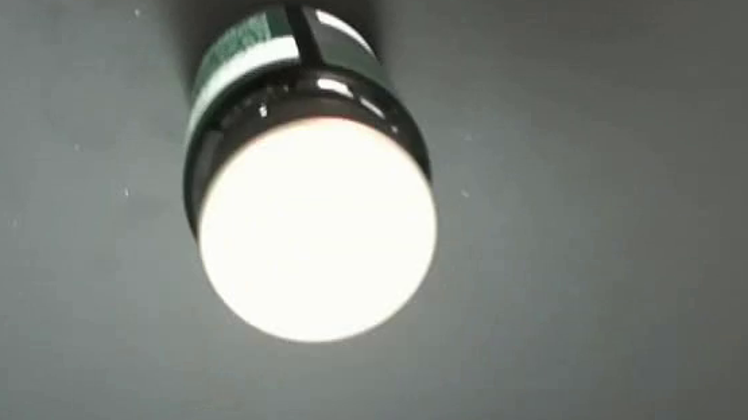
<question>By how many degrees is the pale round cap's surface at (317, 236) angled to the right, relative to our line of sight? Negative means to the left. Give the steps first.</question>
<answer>Normal (right, down, forward): [0.12, 0.30, -0.95]
Result: 4</answer>
